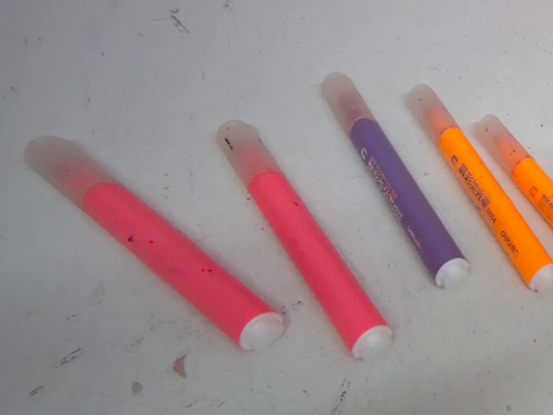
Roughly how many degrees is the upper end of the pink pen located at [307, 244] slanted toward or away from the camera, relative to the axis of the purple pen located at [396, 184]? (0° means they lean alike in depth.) Toward by 1 deg.
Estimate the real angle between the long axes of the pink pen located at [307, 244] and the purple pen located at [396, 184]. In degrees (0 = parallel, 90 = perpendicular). 5 deg.
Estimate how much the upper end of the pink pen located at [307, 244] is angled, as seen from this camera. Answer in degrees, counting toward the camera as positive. -40
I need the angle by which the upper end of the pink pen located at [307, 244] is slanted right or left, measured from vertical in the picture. Left by 34 deg.
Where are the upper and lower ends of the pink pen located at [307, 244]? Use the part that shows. [226, 122] and [379, 353]
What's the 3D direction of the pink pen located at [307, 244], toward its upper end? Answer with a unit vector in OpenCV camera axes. x=-0.37, y=-0.65, z=0.67
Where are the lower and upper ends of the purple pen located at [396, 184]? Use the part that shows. [457, 283] and [329, 75]
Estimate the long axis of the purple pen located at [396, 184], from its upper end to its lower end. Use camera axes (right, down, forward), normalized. x=0.28, y=0.68, z=-0.67
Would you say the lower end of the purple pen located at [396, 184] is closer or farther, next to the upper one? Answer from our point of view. Closer.
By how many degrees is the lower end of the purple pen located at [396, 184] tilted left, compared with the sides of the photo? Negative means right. -32
